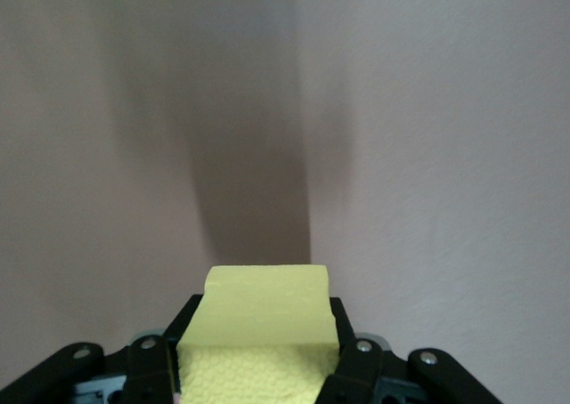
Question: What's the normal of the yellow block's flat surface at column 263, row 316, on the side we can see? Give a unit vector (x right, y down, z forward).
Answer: x=-0.01, y=-0.97, z=-0.22

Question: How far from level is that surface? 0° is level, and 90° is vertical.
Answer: 89°

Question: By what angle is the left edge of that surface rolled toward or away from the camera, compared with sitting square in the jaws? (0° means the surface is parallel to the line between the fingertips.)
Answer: toward the camera by 1°

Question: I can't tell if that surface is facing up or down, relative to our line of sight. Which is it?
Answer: up

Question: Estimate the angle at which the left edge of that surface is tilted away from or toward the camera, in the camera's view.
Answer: away from the camera by 4°

